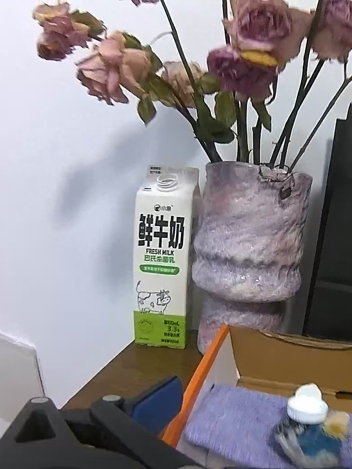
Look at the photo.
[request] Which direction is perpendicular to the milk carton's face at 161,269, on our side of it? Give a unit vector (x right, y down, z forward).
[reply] (-0.21, 0.14, -0.97)
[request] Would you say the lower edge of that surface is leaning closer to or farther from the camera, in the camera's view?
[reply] farther from the camera
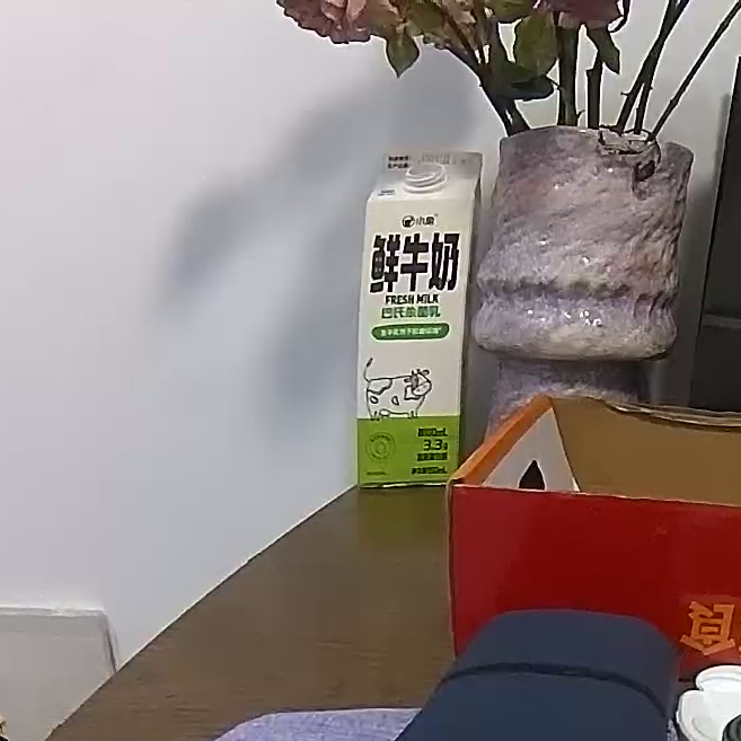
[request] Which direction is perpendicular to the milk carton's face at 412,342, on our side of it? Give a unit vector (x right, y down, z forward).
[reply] (-0.19, 0.10, -0.98)
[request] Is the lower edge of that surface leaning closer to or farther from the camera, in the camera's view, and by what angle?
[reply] 4 degrees farther from the camera
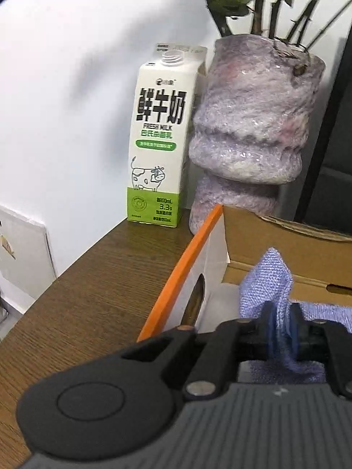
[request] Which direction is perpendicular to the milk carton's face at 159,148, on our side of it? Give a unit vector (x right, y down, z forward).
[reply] (-0.22, 0.48, -0.85)
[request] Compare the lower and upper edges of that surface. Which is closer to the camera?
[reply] the upper edge
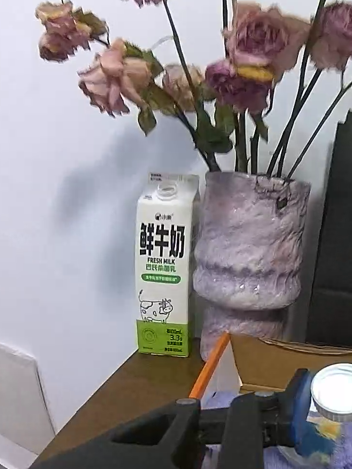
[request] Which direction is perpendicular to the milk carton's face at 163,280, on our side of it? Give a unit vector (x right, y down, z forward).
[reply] (-0.22, 0.15, -0.96)
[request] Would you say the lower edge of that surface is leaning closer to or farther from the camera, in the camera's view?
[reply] farther from the camera
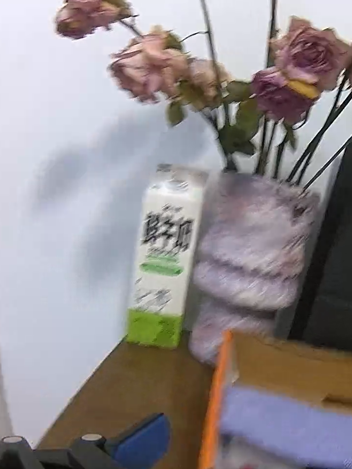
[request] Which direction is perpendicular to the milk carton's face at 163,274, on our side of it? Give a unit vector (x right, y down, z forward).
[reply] (-0.07, 0.17, -0.98)
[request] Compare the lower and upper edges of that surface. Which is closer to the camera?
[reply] the upper edge
